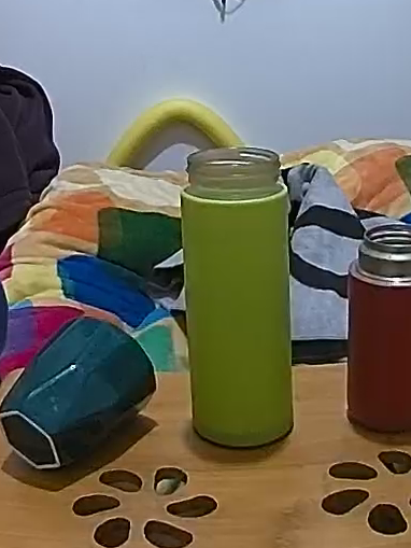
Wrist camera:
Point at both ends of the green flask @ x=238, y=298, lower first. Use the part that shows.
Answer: x=245, y=447 and x=232, y=149
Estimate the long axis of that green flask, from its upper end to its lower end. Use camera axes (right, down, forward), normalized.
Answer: (0.05, 0.93, 0.37)
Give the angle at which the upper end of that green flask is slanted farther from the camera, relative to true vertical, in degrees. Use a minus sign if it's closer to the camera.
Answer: 1
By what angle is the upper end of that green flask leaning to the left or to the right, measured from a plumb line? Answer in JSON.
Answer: {"direction": "none", "degrees": 0}
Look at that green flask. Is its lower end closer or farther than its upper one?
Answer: Farther
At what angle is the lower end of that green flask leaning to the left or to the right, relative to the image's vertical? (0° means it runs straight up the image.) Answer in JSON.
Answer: {"direction": "right", "degrees": 3}
